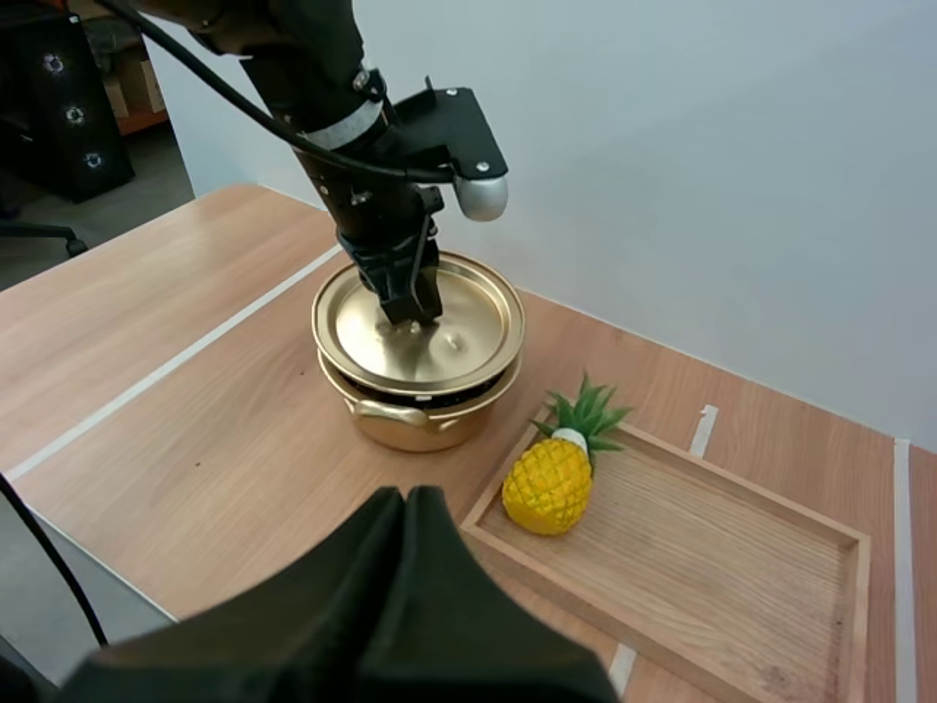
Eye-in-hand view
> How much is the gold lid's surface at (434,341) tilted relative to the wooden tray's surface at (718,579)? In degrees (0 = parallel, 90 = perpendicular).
4°.
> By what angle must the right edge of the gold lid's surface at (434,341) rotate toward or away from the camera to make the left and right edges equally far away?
Turn it toward the camera by 8°.
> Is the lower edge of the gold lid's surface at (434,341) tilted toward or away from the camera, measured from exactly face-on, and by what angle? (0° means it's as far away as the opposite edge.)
Toward by 46°.
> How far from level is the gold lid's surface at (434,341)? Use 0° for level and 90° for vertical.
5°.
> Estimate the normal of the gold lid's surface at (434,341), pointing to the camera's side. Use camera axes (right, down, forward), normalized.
x=0.13, y=-0.70, z=-0.70
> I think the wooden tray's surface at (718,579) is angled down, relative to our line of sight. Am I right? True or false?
False.
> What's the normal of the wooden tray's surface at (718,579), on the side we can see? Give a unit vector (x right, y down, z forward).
x=0.07, y=-0.73, z=-0.68
